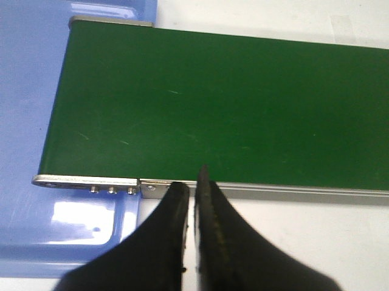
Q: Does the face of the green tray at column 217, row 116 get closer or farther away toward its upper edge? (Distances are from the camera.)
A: farther away
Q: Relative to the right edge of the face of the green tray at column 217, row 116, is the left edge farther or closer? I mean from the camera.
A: closer
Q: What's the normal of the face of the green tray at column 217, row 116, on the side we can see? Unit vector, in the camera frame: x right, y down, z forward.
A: x=0.10, y=-0.32, z=-0.94
